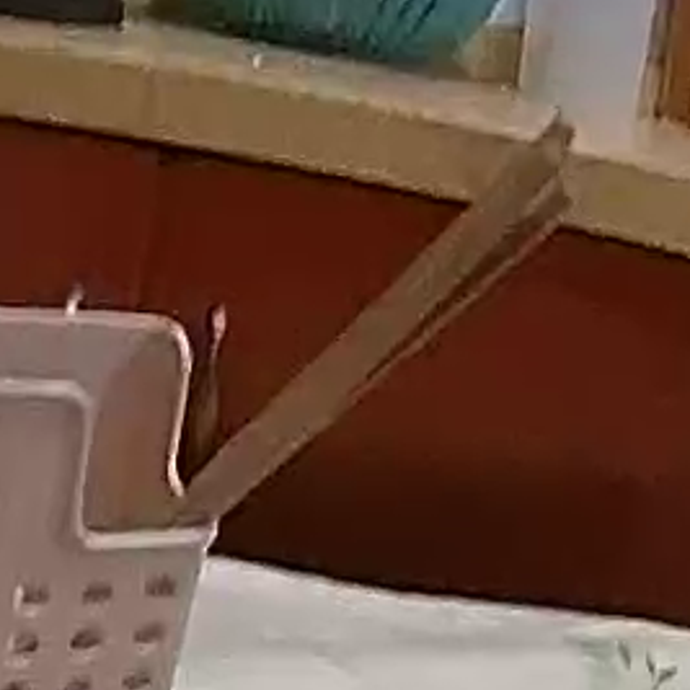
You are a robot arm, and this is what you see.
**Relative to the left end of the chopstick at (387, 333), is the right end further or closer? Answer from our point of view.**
Closer

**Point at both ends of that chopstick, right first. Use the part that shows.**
(585, 142) and (181, 520)

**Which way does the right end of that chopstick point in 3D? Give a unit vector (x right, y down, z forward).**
[0.71, -0.65, -0.28]

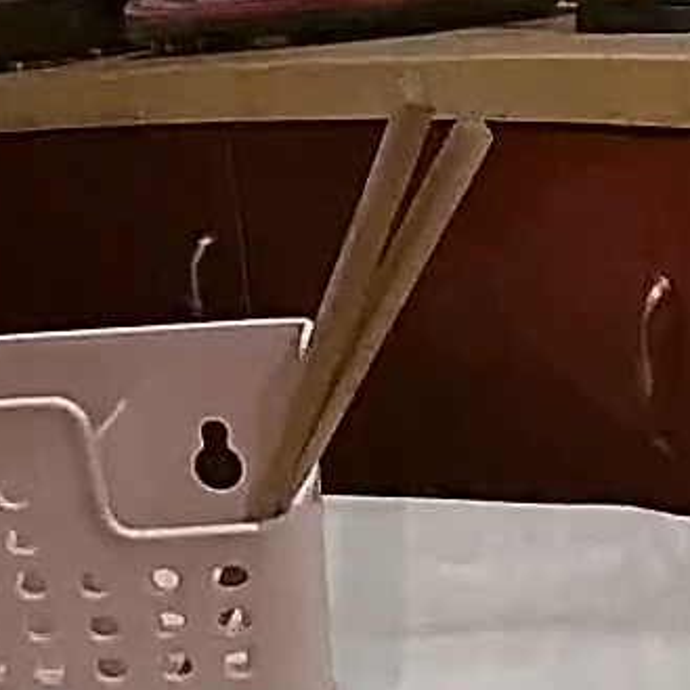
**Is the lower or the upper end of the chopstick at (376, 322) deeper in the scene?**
Lower

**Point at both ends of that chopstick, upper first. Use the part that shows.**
(477, 119) and (272, 524)

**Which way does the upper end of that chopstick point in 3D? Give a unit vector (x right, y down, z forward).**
[0.34, -0.69, -0.64]

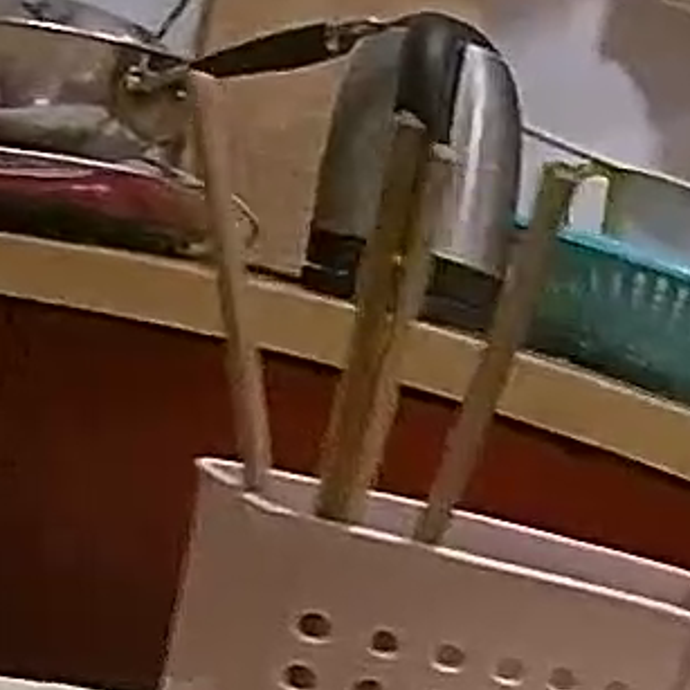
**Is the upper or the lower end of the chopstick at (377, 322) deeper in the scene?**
Lower

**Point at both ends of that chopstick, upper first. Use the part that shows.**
(411, 122) and (335, 522)

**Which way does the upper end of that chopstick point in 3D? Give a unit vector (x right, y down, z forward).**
[0.20, -0.92, -0.35]

